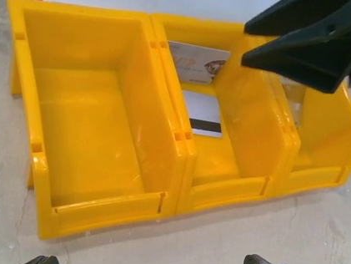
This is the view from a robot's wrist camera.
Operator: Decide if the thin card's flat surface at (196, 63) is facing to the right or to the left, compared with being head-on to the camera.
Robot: right
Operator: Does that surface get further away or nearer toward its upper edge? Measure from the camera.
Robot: nearer
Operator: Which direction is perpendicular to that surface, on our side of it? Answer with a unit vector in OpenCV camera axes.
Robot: x=0.24, y=0.82, z=-0.51
